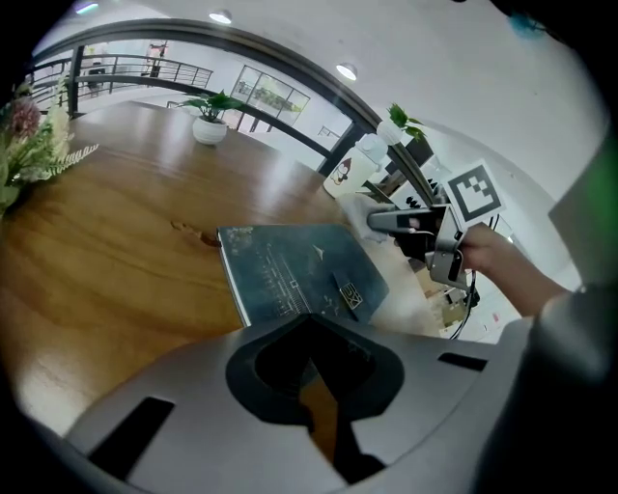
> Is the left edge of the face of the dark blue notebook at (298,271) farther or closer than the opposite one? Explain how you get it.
Normal (right, down, forward): x=0.52, y=-0.57, z=-0.63
Result: closer
